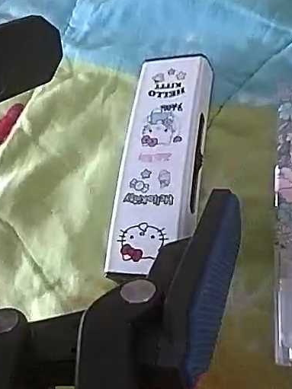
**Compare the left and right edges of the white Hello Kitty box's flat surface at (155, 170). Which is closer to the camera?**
Right

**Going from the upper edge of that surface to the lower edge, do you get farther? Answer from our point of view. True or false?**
False

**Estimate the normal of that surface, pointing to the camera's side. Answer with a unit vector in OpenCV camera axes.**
x=-0.42, y=-0.37, z=-0.83

